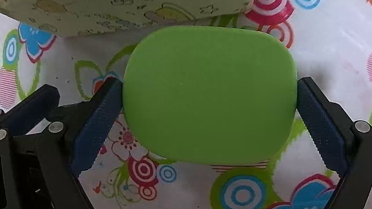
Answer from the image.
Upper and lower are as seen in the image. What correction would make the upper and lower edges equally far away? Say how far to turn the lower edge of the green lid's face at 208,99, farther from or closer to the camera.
Turn it 7° closer to the camera.
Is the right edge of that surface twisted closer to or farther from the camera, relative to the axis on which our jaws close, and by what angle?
2° closer to the camera.
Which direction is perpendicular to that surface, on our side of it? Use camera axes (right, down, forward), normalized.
[-0.14, 0.14, -0.98]
